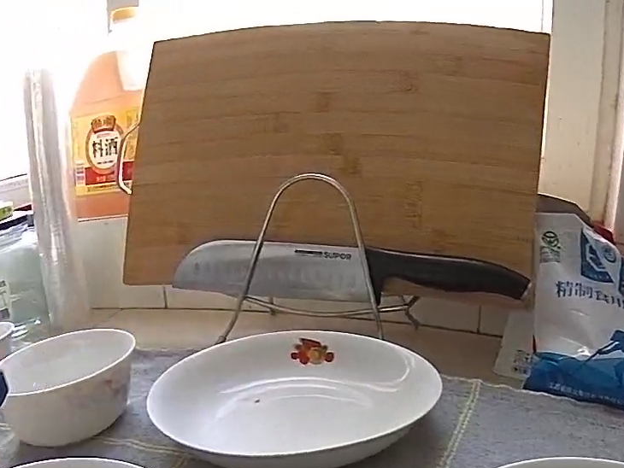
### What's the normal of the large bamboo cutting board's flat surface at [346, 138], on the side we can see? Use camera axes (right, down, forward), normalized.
x=-0.28, y=-0.14, z=-0.95

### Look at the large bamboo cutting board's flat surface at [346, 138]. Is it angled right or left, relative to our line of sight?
Left

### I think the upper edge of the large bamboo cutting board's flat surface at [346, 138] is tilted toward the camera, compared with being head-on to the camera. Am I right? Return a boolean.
False

